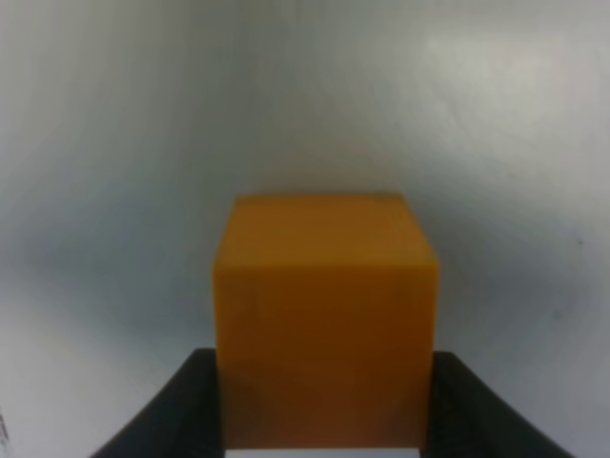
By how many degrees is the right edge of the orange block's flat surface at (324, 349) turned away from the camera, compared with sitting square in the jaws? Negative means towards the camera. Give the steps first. Normal (right, down, forward): (0.03, 0.27, -0.96)
Line between the fingertips: (1.00, -0.01, -0.01)
Result: 2
